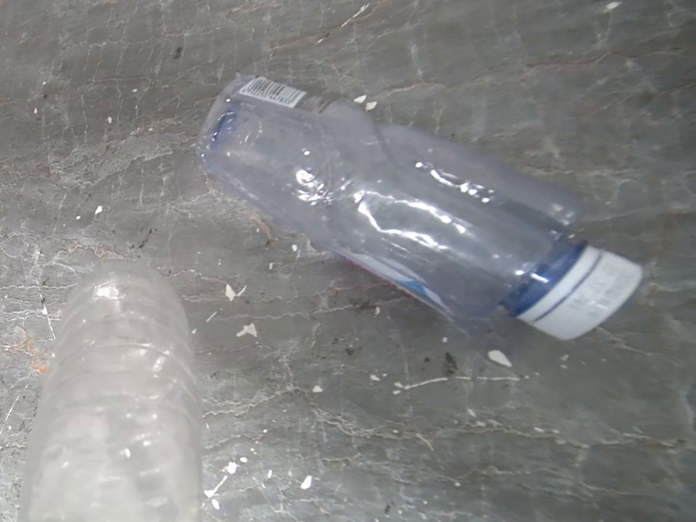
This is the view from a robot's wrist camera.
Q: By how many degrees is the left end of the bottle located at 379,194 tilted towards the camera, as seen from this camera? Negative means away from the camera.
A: -6
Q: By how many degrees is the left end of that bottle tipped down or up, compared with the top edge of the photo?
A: up by 27°
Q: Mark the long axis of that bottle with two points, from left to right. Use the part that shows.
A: 210,108 and 613,312
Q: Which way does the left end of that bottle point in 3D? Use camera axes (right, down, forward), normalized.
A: (-0.83, -0.55, 0.07)
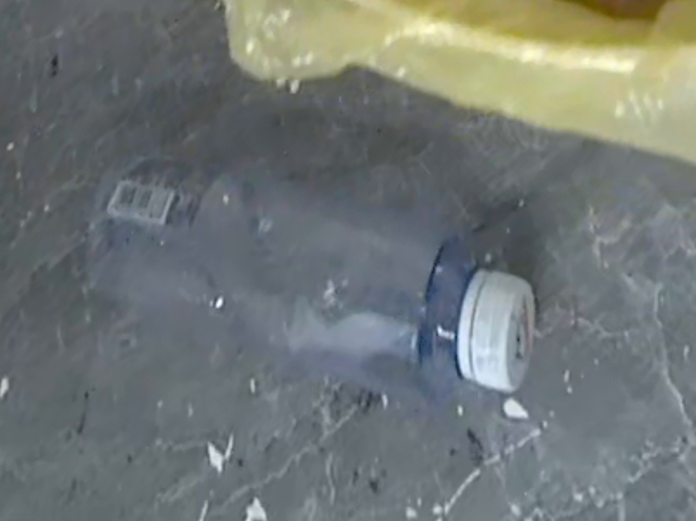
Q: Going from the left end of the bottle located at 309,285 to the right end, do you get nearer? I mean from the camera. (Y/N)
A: Y
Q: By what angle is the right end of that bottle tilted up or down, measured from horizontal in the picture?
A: down by 15°
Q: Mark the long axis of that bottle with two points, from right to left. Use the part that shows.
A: 532,346 and 91,225
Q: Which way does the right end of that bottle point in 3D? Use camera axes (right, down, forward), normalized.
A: (0.90, 0.20, -0.39)
